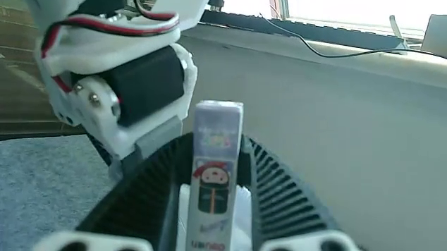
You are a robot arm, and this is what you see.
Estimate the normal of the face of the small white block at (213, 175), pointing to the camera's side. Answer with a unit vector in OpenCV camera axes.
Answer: x=-0.08, y=0.24, z=-0.97
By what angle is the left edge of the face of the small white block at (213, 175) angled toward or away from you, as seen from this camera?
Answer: 7° away from me
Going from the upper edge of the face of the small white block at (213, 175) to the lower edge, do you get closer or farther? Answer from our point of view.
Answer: Farther
